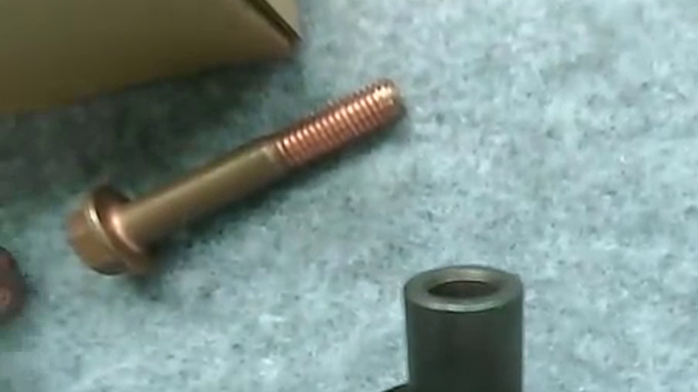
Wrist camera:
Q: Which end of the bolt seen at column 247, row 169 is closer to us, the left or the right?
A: right
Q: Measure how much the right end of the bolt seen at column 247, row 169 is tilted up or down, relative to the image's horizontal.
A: up by 26°
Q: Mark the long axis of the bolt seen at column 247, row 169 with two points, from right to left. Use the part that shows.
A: column 399, row 94 and column 76, row 253
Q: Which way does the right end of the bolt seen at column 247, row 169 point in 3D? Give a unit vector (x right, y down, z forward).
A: x=0.88, y=-0.45, z=-0.15
